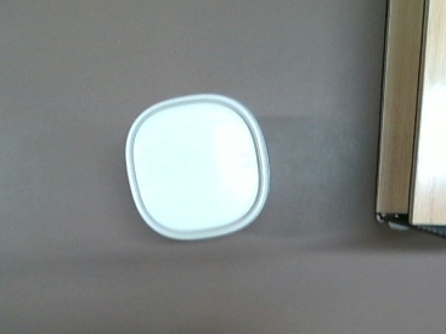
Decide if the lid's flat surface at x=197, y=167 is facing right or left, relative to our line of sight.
Left.
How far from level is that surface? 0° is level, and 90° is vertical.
3°.
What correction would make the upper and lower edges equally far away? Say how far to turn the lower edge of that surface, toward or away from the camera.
Turn it away from the camera by 5°.
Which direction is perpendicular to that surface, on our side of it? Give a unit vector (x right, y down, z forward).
(-0.09, -0.08, -0.99)
